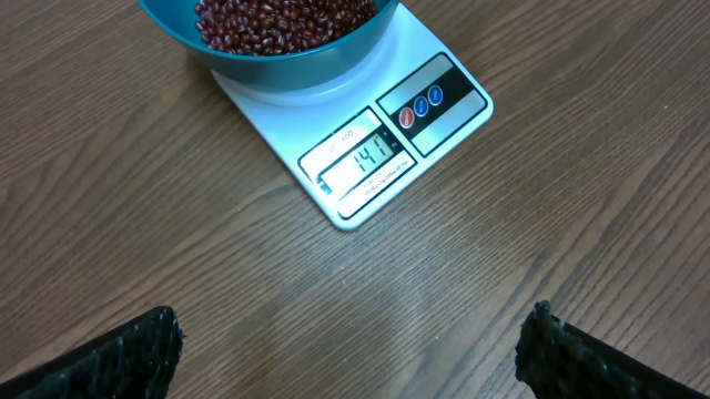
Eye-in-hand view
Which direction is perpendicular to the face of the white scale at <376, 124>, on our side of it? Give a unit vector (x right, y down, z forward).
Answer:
x=0.05, y=-0.17, z=-0.98
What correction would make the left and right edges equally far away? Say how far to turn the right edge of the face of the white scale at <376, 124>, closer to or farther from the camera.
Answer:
turn it closer to the camera by 7°
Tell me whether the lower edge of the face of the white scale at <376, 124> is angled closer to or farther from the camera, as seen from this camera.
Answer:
closer
